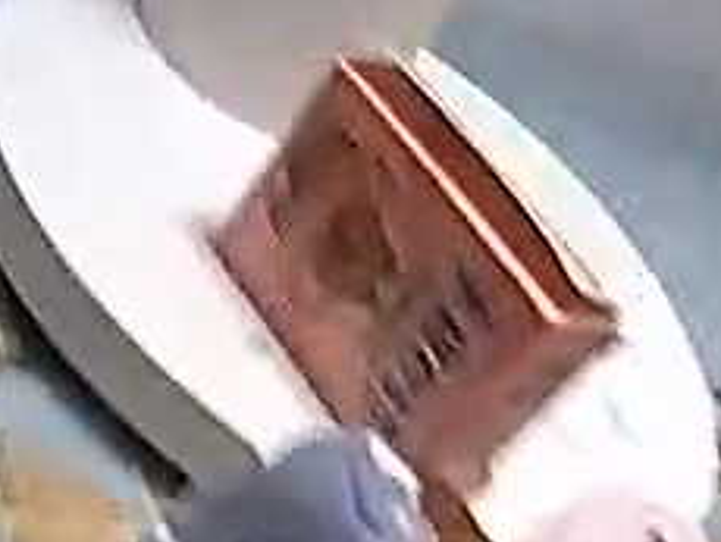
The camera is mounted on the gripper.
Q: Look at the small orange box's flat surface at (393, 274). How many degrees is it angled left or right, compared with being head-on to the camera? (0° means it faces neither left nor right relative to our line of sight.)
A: left by 37 degrees
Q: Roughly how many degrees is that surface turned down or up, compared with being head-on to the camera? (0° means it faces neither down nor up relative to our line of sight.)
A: up by 1 degree
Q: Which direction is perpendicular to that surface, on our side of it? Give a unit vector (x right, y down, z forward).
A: [-0.62, -0.01, -0.79]
